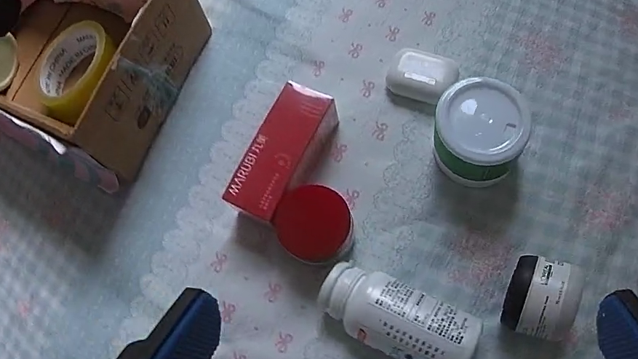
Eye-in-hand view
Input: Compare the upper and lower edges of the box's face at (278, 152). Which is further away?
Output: Upper
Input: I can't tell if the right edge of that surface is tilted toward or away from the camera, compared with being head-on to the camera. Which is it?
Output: Toward
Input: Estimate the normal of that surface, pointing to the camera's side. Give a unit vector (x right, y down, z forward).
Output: [-0.14, -0.32, -0.94]
